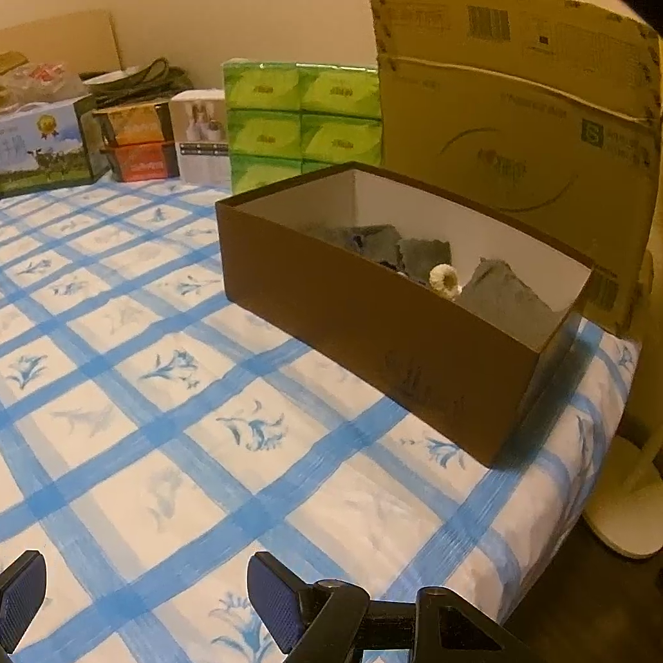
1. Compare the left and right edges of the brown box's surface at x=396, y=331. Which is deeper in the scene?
the left edge
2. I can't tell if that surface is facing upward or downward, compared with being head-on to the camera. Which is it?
down
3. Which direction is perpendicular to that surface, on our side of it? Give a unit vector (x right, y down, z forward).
x=-0.65, y=0.40, z=-0.65
